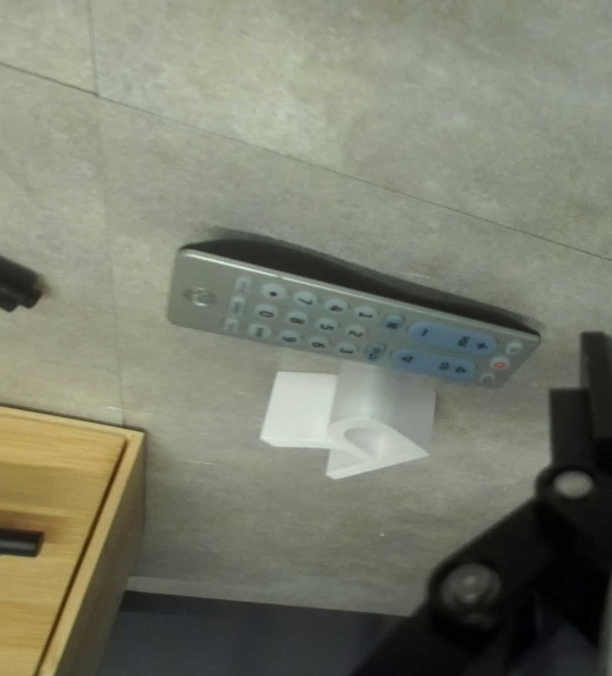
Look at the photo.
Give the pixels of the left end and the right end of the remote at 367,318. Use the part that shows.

173,267 and 534,361

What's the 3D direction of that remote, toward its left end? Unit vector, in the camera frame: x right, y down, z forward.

x=-0.96, y=-0.24, z=-0.12

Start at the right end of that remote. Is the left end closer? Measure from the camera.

Yes

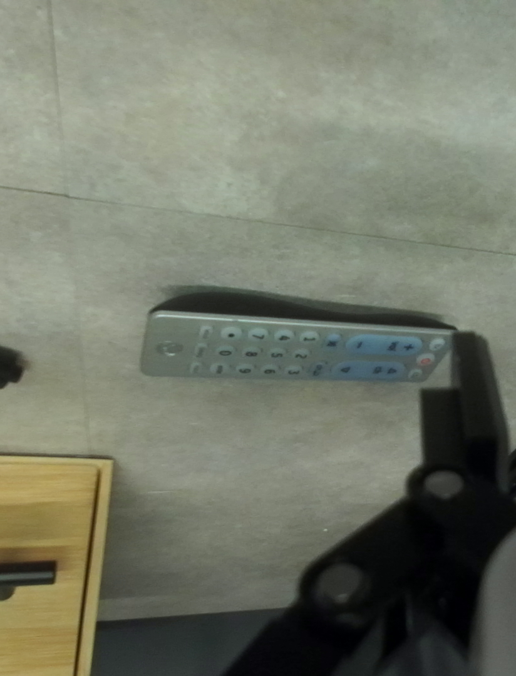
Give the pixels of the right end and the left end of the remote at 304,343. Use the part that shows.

453,353 and 142,331

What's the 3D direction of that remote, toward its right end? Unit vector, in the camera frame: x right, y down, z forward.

x=0.97, y=0.07, z=0.22

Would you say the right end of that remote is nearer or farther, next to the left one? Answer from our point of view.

Farther

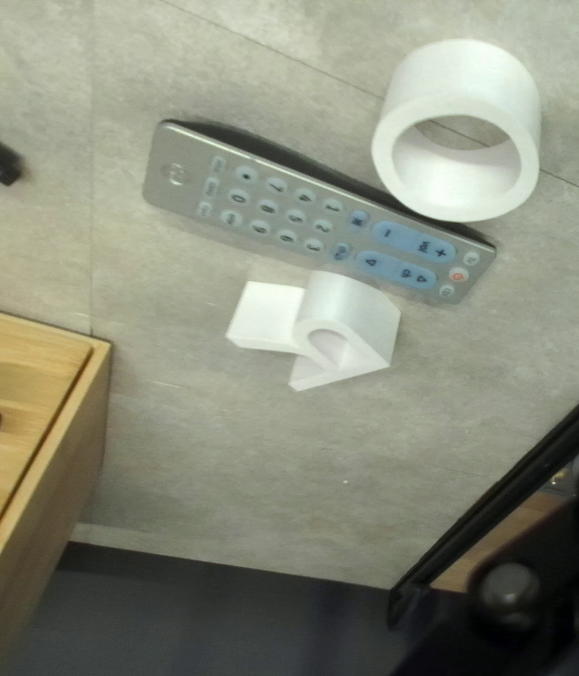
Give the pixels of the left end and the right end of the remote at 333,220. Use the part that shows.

149,147 and 485,281

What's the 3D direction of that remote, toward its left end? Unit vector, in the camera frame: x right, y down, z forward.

x=-0.94, y=-0.31, z=-0.13

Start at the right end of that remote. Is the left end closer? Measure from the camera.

Yes

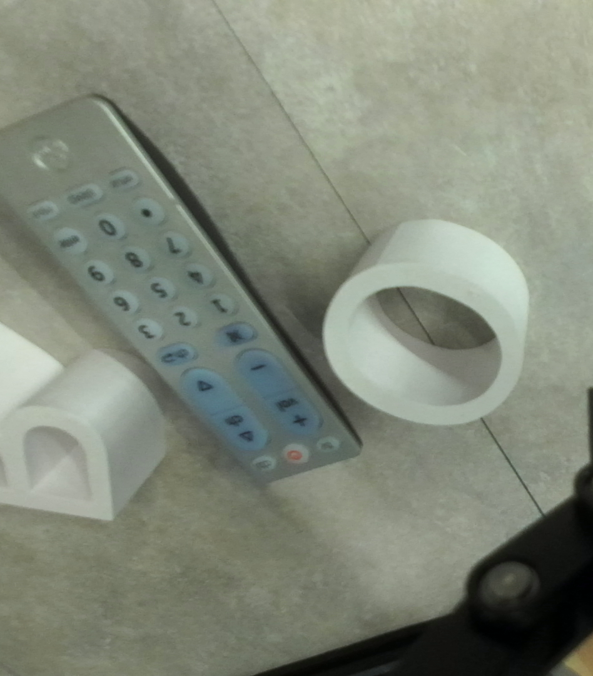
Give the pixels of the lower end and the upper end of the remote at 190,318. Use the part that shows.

321,481 and 29,117

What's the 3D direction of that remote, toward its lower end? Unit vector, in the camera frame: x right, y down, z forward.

x=0.51, y=0.78, z=0.36

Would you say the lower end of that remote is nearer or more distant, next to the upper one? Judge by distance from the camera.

More distant

